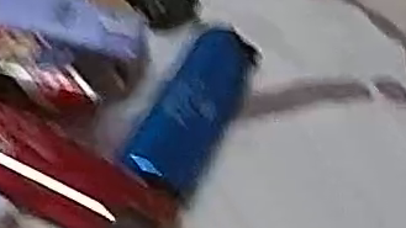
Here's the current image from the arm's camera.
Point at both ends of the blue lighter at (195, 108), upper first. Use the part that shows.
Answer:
(237, 32) and (151, 184)
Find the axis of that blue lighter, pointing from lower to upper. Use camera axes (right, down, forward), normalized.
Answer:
(0.30, -0.55, 0.78)
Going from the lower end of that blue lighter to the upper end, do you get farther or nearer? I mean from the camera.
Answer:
Farther.
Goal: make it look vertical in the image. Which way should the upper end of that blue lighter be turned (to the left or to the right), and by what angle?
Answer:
Turn it to the left by 29°.
